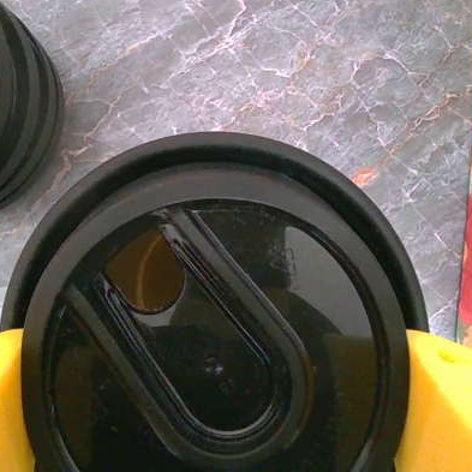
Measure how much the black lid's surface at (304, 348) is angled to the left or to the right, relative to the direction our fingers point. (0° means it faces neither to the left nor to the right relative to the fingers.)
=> 1° right
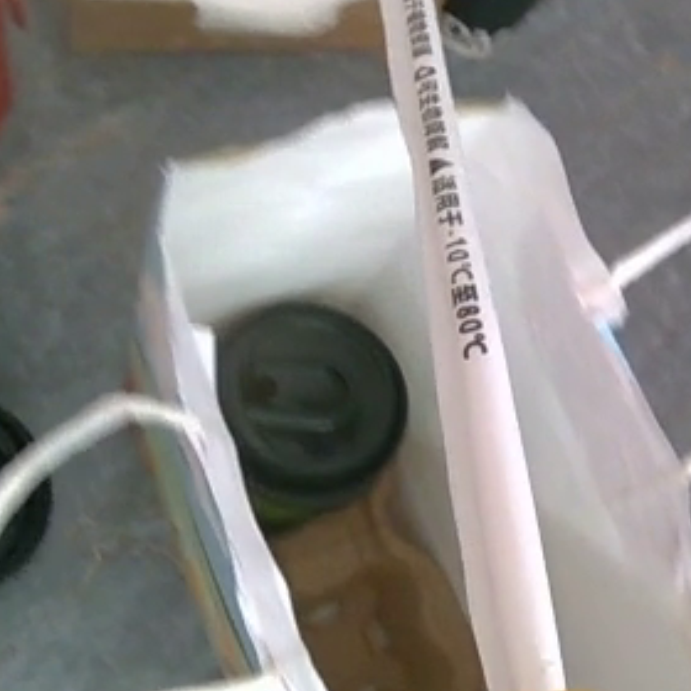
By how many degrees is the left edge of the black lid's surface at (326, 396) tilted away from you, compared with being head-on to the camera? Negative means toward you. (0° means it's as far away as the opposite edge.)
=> -12
